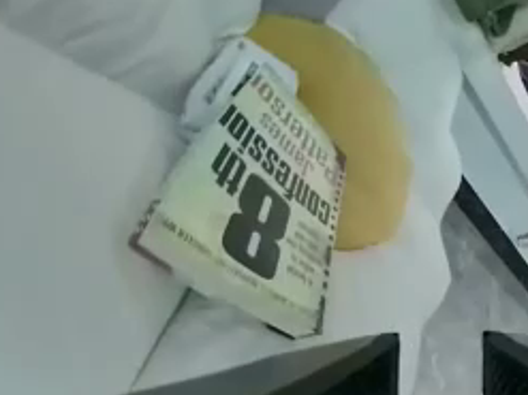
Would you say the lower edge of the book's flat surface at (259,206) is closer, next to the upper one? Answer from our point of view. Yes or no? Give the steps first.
Normal (right, down, forward): [0.67, -0.33, -0.66]
Result: Yes

